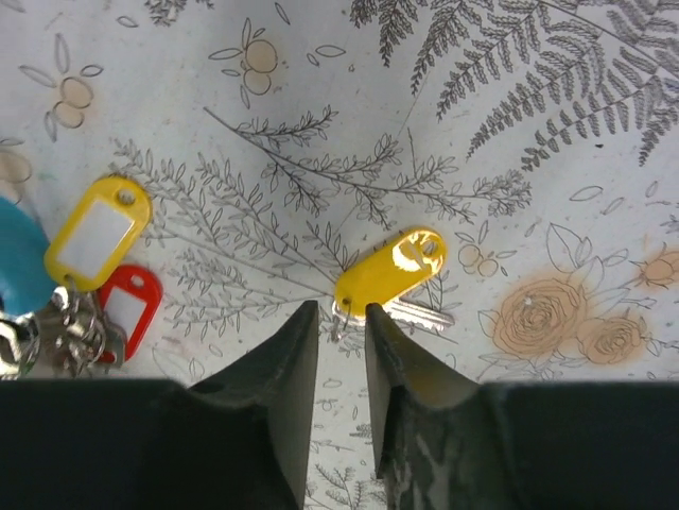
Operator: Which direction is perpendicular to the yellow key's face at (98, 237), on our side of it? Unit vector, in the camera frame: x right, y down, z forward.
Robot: [0.15, 0.39, -0.91]
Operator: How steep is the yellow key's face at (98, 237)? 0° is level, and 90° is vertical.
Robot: 6°
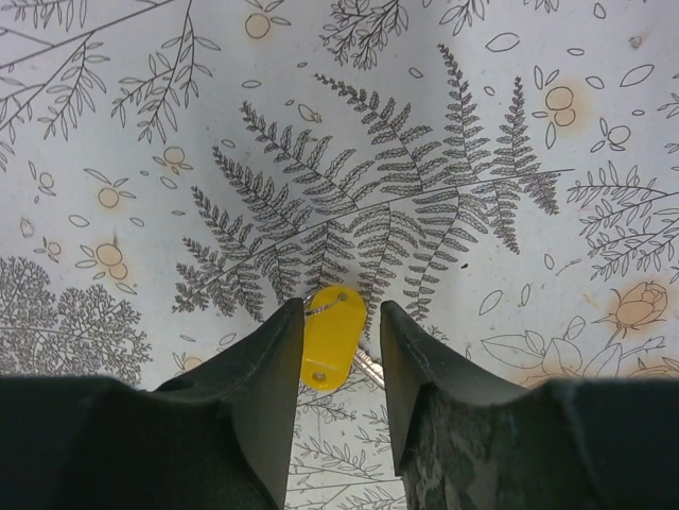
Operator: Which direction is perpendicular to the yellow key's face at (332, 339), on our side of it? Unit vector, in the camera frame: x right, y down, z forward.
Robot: [-0.10, 0.26, -0.96]
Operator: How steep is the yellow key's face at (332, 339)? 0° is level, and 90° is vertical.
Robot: 0°
